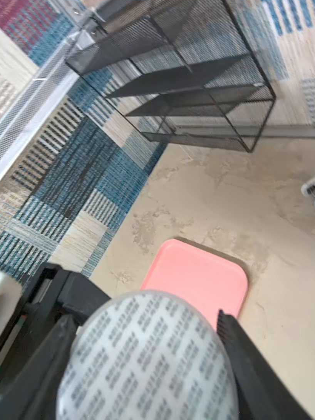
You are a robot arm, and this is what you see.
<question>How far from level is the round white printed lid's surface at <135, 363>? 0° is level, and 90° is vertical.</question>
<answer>37°</answer>
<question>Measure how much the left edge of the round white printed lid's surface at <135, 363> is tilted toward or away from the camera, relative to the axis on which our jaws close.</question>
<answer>1° away</answer>
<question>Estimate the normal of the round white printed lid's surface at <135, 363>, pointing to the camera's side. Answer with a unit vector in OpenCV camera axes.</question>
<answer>(0.01, -0.55, -0.84)</answer>
